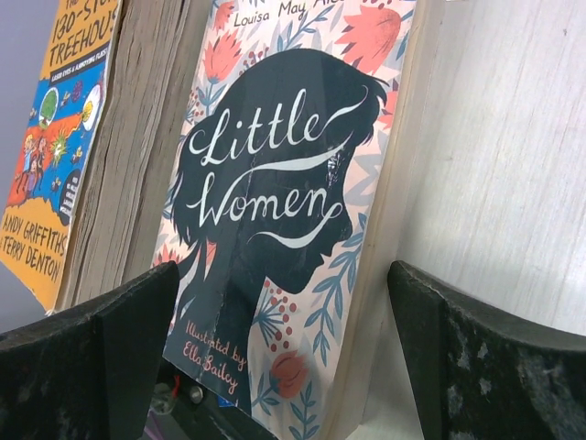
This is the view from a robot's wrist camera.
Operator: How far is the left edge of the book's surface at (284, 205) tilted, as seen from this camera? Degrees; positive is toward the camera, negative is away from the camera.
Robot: -39
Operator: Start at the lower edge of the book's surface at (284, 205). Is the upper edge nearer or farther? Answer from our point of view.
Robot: farther
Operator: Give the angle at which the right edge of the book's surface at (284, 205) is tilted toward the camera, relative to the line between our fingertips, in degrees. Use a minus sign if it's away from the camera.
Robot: 35
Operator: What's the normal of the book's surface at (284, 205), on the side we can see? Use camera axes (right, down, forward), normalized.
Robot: [-0.60, -0.15, -0.79]
